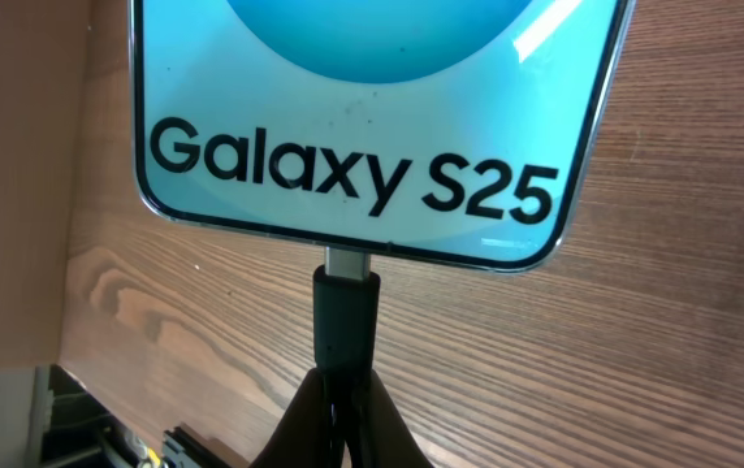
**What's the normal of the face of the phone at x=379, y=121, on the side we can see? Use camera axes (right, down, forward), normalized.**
[-0.10, 0.29, -0.95]

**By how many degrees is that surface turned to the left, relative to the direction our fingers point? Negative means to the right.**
9

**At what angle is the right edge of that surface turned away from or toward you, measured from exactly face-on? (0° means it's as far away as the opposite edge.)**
toward me by 5°

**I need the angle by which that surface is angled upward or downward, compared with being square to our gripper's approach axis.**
upward by 8°

